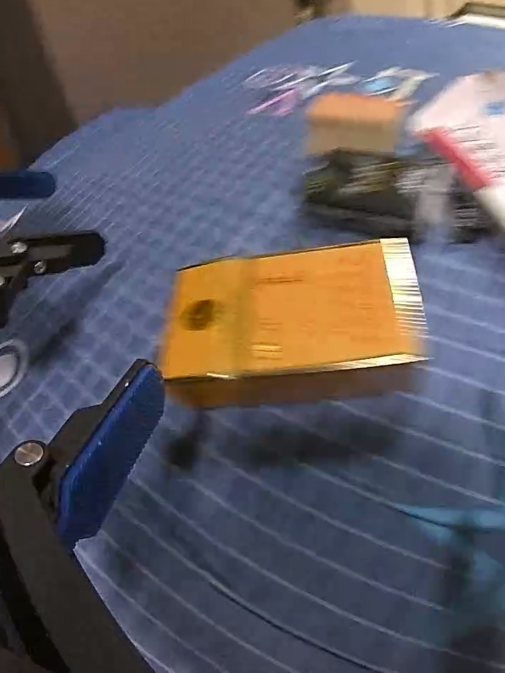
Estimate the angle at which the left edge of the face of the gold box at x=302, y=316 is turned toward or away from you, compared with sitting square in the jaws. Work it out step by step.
Normal (right, down, forward): (-0.27, -0.54, -0.80)
Line between the fingertips: (0.98, 0.03, -0.20)
Result: 7 deg away from me

